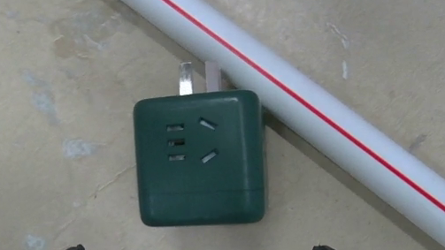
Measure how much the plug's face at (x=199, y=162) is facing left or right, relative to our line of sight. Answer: 12° left
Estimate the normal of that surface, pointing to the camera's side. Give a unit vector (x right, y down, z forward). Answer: x=-0.16, y=-0.12, z=-0.98
